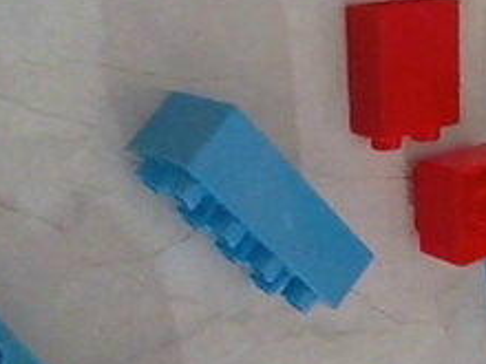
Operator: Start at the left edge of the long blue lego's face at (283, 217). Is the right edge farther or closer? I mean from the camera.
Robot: Farther
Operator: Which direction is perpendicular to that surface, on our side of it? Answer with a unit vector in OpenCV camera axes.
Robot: x=0.53, y=0.19, z=-0.83
